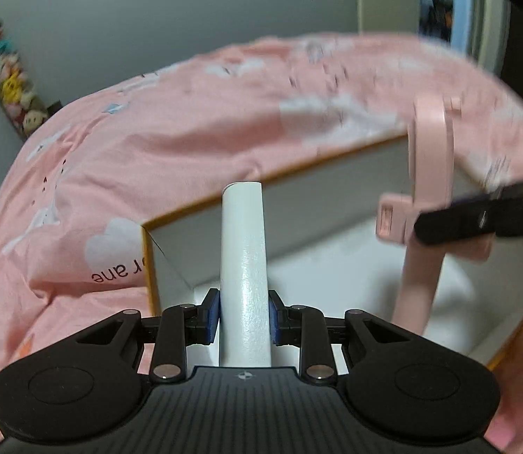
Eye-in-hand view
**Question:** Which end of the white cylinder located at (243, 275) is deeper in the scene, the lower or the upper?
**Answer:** Upper.

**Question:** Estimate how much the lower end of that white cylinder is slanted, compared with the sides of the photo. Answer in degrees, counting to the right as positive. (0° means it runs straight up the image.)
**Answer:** 1

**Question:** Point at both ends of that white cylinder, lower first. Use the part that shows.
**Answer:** (245, 367) and (242, 182)

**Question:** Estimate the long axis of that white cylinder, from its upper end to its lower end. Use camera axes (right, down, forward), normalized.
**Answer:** x=0.05, y=0.87, z=-0.49

